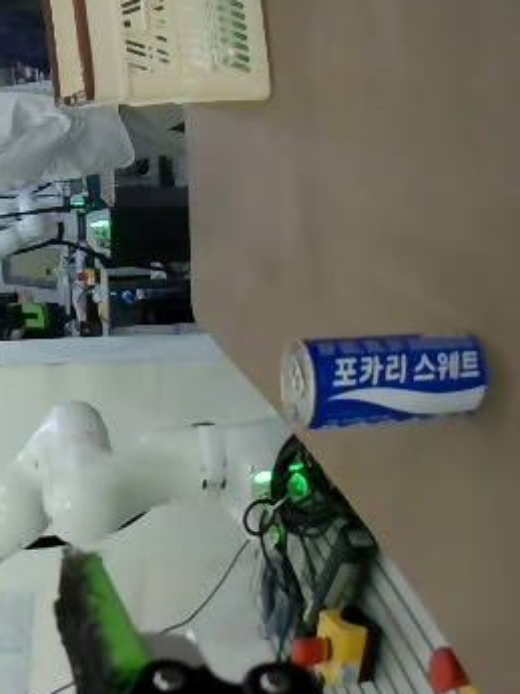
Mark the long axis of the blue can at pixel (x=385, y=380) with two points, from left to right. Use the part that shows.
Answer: (x=283, y=387) and (x=487, y=373)
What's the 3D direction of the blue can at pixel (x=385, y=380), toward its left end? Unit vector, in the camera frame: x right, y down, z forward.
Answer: (-0.95, 0.05, -0.32)
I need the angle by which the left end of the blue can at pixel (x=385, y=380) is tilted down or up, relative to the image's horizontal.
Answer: Down by 4 deg.
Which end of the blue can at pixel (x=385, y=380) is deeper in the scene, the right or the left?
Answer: The right end.
